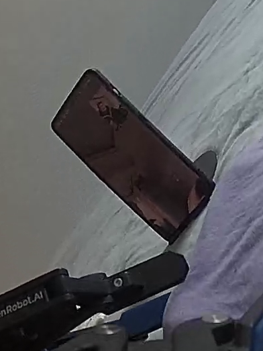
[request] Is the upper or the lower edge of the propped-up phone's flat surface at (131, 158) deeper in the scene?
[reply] The lower edge
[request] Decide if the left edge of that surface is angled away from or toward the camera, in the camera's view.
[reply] Away
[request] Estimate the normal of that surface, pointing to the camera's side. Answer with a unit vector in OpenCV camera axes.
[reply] x=-0.40, y=0.28, z=-0.87
